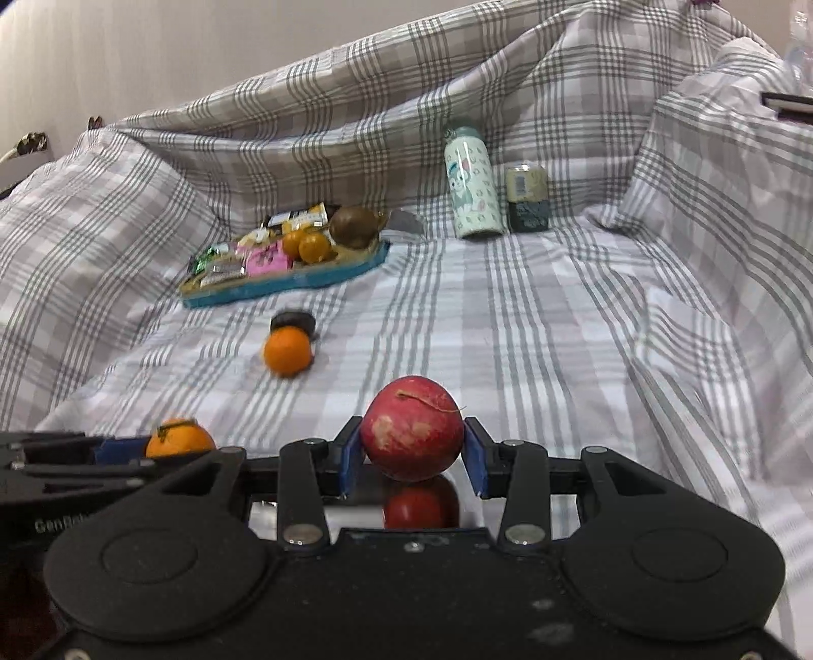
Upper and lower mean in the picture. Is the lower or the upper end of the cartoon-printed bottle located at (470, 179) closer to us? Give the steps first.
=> Ends: upper (457, 122); lower (482, 237)
Axis, lower to upper (right, down, forward): x=-0.12, y=-0.98, z=0.15
Result: The lower end.
